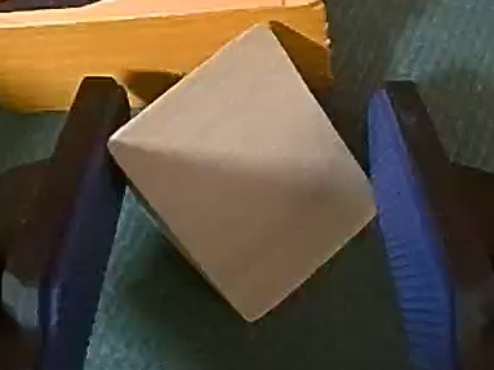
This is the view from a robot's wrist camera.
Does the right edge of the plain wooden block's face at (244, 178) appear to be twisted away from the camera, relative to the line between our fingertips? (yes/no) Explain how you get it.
Normal (right, down, forward): x=0.32, y=0.27, z=-0.91
Line between the fingertips: x=1.00, y=0.00, z=0.01
Result: yes

